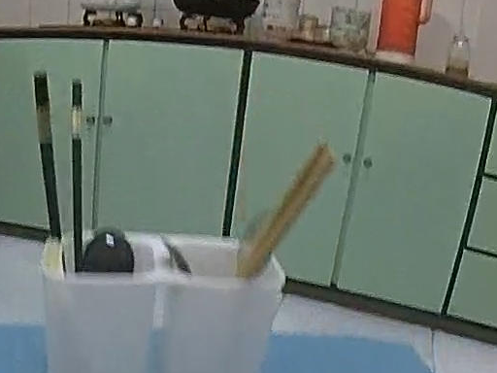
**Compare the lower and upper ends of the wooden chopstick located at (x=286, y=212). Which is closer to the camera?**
Upper

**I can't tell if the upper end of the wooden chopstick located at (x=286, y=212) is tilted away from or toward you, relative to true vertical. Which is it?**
Toward

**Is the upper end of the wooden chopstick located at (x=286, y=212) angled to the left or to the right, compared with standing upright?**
Right

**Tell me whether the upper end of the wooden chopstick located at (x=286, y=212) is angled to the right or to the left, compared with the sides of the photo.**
Right

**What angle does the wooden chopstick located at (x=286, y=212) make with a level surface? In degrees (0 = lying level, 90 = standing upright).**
63°

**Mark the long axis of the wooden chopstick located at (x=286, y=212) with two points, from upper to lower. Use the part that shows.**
(x=331, y=147) and (x=241, y=278)

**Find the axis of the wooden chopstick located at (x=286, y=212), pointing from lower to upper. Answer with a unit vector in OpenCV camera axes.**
(0.47, -0.75, -0.46)

